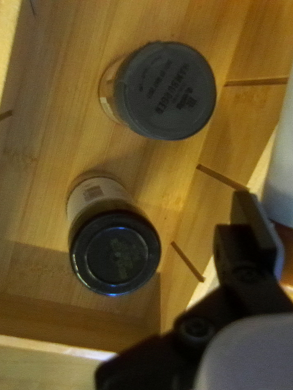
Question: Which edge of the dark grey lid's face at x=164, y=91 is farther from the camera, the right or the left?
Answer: right

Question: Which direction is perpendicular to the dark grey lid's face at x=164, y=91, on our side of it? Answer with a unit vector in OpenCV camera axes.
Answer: x=0.18, y=0.28, z=-0.94

